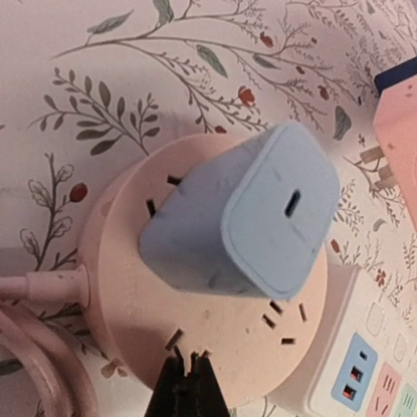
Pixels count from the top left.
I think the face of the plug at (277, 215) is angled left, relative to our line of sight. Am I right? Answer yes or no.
No
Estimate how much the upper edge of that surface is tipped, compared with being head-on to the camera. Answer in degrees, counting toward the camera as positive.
-12
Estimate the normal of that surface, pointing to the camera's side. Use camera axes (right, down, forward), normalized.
[0.53, -0.17, -0.83]
